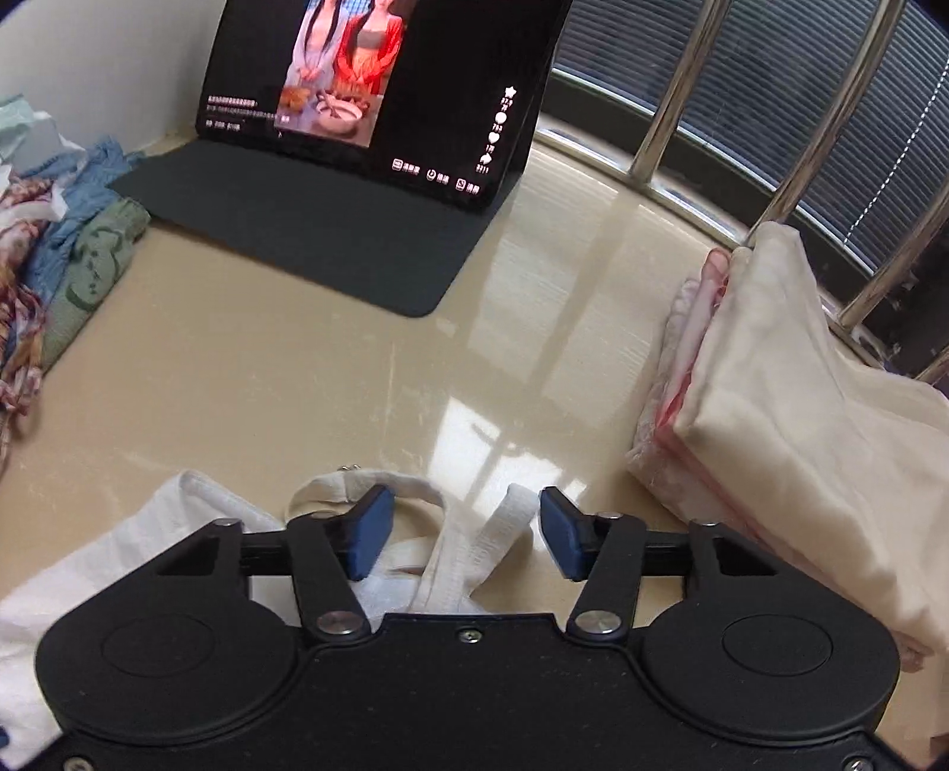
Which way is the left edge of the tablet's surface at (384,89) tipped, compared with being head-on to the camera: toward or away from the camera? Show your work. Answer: Normal (right, down, forward): [-0.23, 0.47, -0.85]
Result: away from the camera
